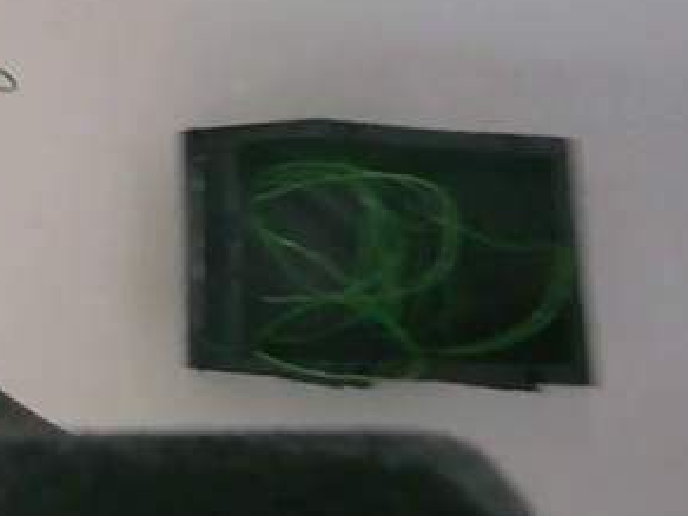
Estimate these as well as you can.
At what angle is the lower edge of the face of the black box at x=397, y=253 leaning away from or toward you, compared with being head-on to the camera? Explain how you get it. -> Normal (right, down, forward): (0.46, 0.00, -0.89)
Result: 0 degrees
